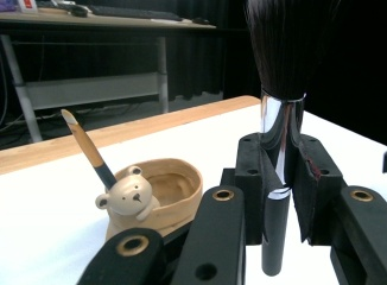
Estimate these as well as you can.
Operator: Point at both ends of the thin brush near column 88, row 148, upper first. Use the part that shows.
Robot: column 63, row 109 and column 112, row 185
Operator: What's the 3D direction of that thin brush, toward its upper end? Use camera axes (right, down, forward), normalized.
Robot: [-0.18, -0.72, -0.67]
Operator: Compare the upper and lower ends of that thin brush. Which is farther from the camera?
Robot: the lower end
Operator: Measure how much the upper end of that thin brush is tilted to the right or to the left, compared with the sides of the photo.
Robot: to the left by 33°
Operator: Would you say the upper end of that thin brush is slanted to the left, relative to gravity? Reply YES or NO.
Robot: YES
